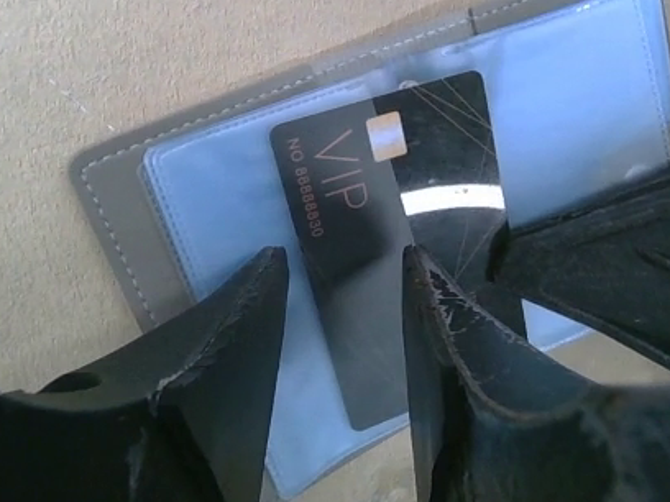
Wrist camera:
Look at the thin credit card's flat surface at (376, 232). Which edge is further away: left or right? right
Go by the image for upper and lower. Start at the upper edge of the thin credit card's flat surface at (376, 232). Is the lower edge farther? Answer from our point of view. yep
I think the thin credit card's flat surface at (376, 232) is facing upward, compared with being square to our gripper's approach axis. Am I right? yep
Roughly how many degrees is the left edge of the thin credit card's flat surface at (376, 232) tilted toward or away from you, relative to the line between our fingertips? toward by 15 degrees
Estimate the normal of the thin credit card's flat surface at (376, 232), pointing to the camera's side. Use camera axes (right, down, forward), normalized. (0.21, 0.34, -0.91)
